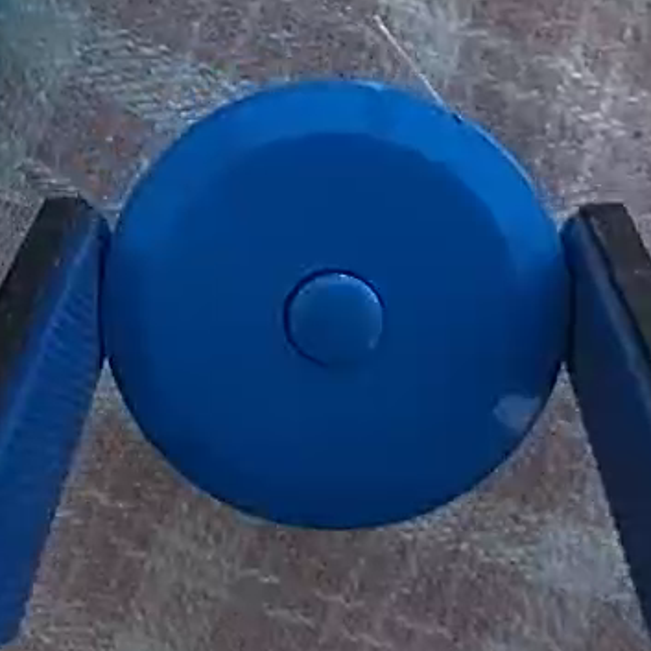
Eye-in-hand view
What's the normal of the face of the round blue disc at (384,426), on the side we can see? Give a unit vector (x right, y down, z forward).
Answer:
[-0.04, 0.21, -0.98]
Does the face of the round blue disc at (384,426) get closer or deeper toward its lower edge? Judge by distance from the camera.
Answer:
deeper
